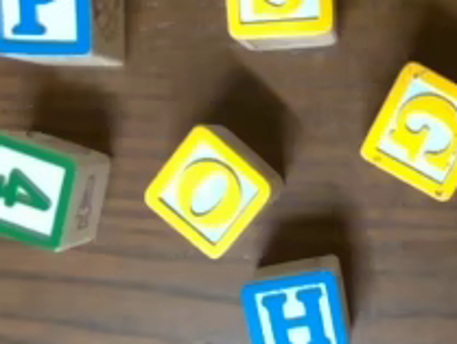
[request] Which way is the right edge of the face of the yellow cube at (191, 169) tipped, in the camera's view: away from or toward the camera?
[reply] toward
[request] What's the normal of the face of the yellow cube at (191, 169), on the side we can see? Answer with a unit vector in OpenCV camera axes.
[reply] [-0.21, 0.05, -0.98]
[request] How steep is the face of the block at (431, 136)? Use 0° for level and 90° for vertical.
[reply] 1°
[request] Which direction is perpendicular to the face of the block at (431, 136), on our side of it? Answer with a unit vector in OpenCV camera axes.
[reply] [-0.20, 0.03, -0.98]
